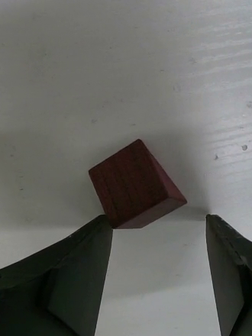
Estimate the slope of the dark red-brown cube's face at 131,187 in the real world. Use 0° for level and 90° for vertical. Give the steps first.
Normal (right, down, forward): (-0.43, -0.03, -0.90)
Up: (-0.05, 0.48, -0.88)
Result: 37 deg
